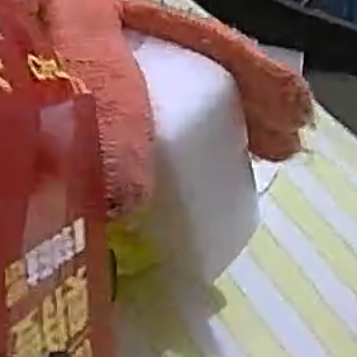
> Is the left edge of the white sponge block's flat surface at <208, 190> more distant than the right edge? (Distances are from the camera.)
No
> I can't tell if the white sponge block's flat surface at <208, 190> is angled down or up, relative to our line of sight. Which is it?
Down
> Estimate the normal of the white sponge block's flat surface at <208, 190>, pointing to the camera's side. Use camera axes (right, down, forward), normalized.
x=0.80, y=0.27, z=-0.53
